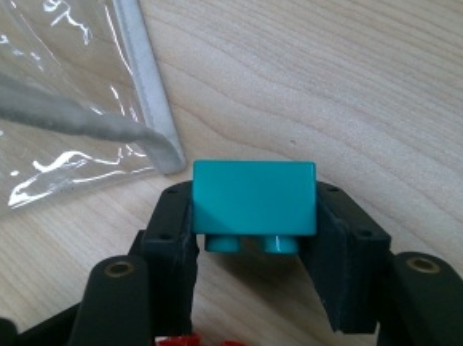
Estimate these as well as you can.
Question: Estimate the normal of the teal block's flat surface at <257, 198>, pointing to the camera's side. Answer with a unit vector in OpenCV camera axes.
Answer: (-0.04, -0.15, -0.99)

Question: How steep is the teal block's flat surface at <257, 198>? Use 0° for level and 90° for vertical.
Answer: 6 deg

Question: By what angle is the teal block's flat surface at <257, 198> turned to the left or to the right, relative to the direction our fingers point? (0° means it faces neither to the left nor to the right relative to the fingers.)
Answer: 5 deg left

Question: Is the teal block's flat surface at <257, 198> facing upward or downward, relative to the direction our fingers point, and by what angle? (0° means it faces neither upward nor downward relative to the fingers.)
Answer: 25 deg up

